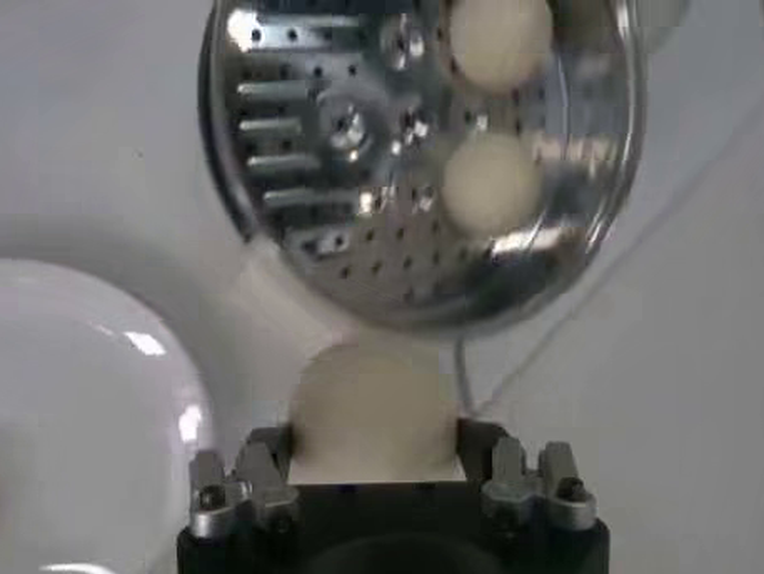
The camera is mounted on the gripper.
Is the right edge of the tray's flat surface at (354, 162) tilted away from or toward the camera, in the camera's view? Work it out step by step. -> Normal (right, down, forward): (0.36, 0.10, -0.93)
Result: Away from the camera
